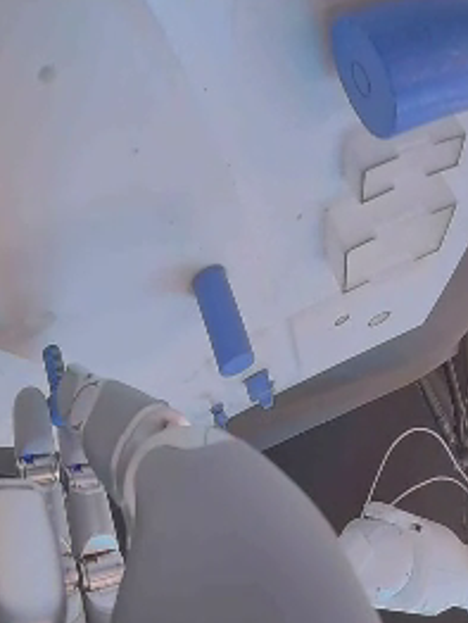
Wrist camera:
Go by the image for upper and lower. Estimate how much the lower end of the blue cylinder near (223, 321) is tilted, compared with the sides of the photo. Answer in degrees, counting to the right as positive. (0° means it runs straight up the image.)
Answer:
20
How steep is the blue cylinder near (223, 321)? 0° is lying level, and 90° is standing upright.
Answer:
85 degrees.
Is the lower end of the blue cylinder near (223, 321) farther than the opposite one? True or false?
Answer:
False.
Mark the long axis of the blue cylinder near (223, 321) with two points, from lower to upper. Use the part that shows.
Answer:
(241, 373) and (204, 269)
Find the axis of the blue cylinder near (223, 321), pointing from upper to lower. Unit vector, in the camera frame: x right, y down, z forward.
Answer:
x=0.35, y=0.78, z=-0.52
